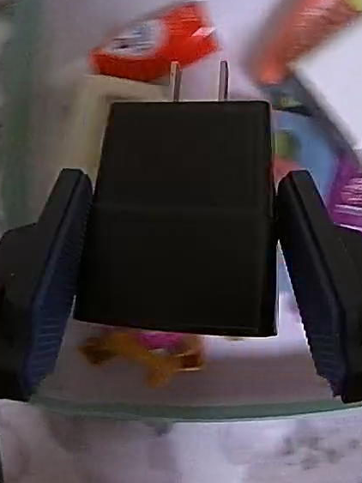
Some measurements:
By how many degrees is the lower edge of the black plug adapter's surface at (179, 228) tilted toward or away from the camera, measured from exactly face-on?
15 deg toward.
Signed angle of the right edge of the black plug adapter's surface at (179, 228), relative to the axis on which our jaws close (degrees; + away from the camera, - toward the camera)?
-7
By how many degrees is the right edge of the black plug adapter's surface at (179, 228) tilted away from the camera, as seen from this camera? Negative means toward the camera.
-7
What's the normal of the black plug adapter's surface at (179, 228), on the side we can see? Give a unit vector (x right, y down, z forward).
x=-0.11, y=-0.23, z=-0.97
